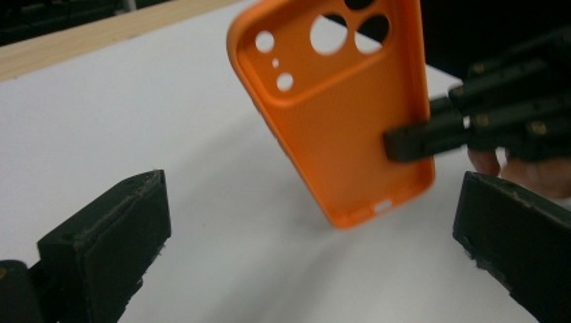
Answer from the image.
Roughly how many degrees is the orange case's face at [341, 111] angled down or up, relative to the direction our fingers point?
21 deg down
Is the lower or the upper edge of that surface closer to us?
upper
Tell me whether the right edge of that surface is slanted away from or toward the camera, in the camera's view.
away
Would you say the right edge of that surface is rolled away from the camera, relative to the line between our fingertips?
yes
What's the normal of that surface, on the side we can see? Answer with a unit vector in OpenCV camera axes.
(0.22, 0.60, -0.77)
